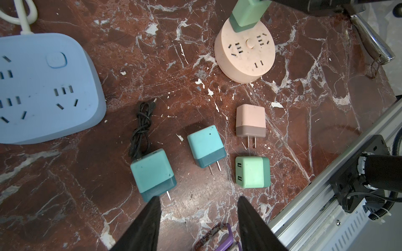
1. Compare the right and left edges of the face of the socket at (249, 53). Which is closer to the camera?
The left edge
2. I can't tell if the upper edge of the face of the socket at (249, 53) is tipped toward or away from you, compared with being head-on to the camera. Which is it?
Away from me
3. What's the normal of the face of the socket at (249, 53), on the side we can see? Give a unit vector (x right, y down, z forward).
x=0.30, y=-0.12, z=-0.95
